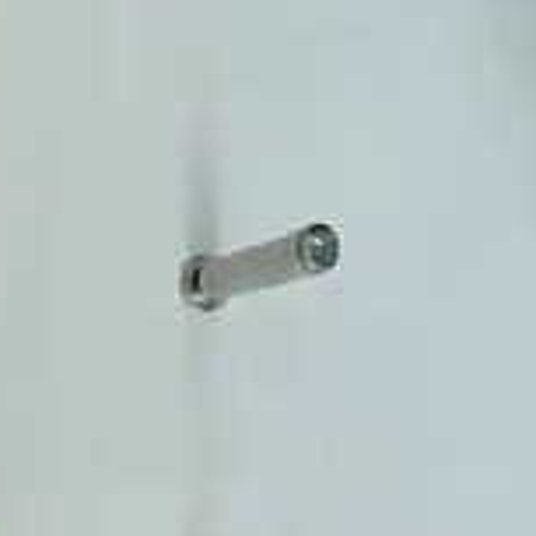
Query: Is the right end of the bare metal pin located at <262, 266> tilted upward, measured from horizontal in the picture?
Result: Yes
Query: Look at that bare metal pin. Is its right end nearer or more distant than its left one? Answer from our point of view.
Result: Nearer
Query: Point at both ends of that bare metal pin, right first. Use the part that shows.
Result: <339, 242> and <183, 289>
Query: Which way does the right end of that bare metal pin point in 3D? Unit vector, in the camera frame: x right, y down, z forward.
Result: [0.58, -0.15, -0.80]
